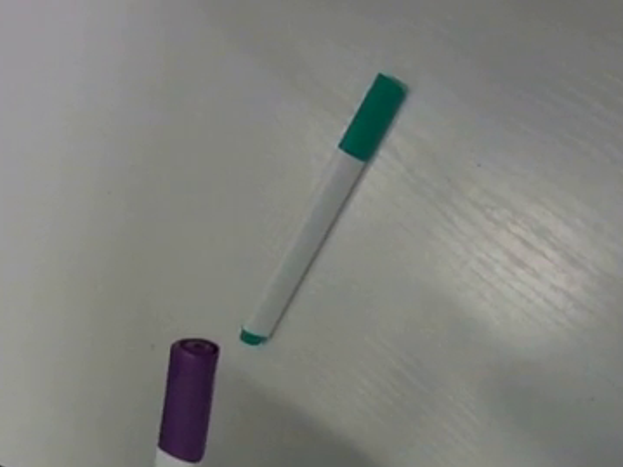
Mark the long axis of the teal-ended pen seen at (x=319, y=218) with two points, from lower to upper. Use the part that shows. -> (x=251, y=346) and (x=394, y=78)
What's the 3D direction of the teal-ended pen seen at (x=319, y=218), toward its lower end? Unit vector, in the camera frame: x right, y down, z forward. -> (-0.46, 0.84, 0.28)
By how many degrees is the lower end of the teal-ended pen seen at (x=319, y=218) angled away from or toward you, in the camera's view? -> Away from me by 16 degrees
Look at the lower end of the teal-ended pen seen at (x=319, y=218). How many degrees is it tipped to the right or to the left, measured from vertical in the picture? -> To the left by 28 degrees
